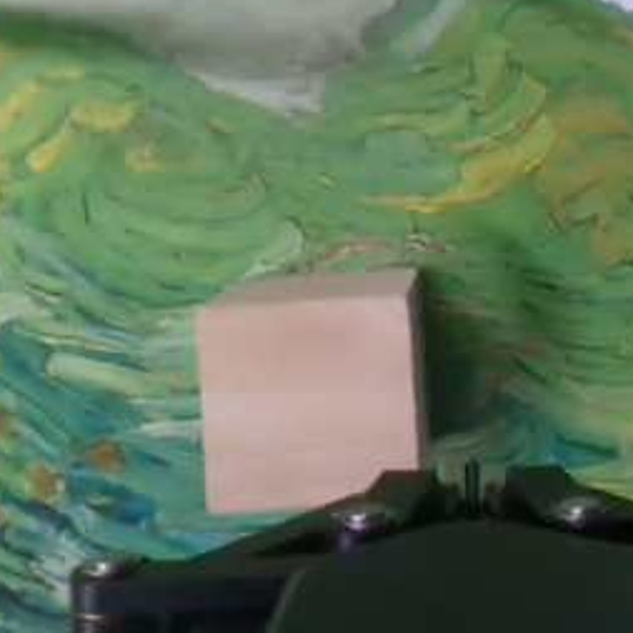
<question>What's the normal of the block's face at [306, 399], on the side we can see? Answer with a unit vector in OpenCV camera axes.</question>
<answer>x=-0.13, y=0.14, z=-0.98</answer>
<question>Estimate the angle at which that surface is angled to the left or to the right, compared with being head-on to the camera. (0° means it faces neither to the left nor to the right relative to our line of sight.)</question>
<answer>8 degrees left</answer>
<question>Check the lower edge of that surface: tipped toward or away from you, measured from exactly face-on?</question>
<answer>Away</answer>
